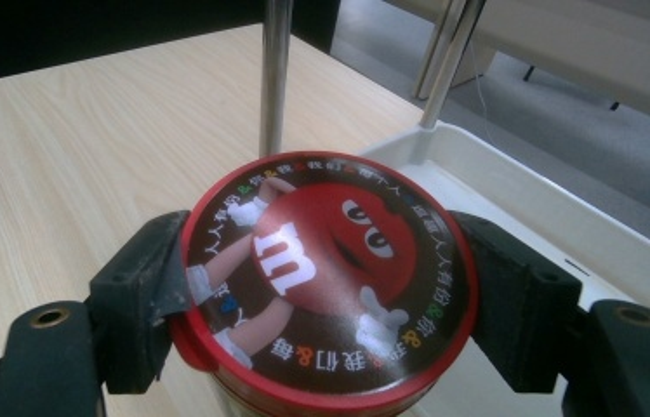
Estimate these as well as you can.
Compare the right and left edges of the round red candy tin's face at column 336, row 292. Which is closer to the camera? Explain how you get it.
Normal (right, down, forward): [0.15, -0.59, -0.79]
Result: the left edge
